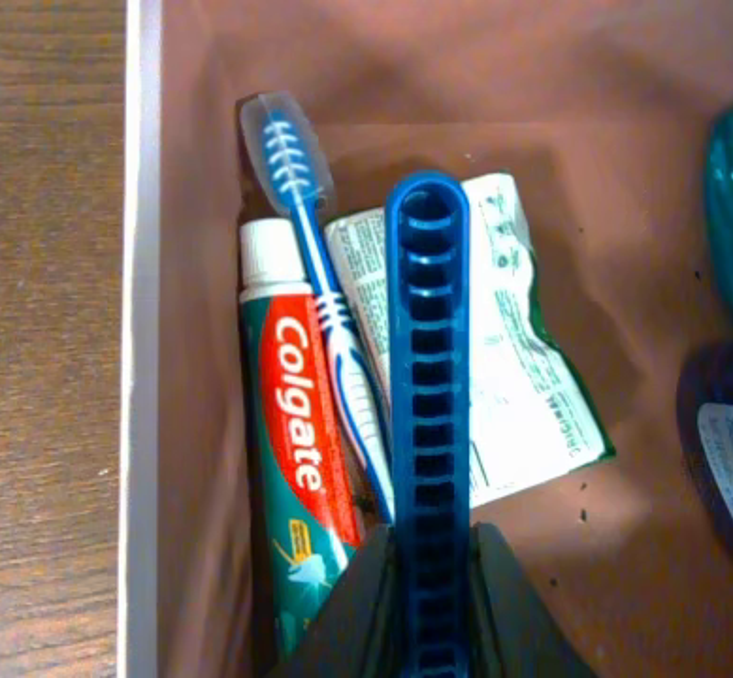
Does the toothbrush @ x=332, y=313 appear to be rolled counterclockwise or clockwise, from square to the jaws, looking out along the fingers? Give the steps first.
Ends: upper x=269, y=93; lower x=392, y=521
Axis, lower to upper (right, down, forward): (-0.28, -0.95, 0.12)
Fingers: (0.11, -0.44, 0.89)
Result: Counterclockwise

